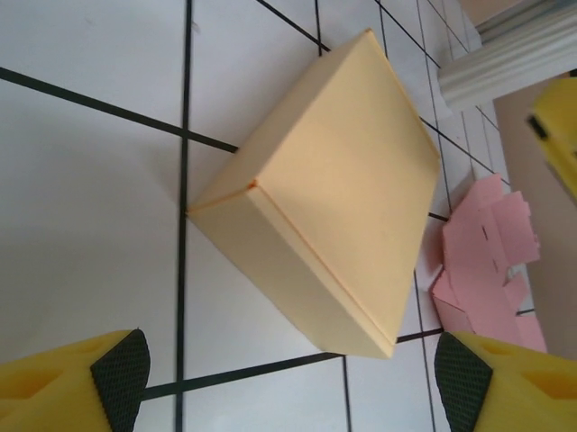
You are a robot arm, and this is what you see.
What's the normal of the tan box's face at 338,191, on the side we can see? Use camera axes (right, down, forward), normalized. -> x=0.69, y=-0.20, z=-0.69
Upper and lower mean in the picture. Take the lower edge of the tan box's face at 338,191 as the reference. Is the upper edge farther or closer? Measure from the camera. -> Farther
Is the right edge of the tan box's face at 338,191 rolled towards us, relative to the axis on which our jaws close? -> No
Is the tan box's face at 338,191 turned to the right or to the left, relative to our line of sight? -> Right
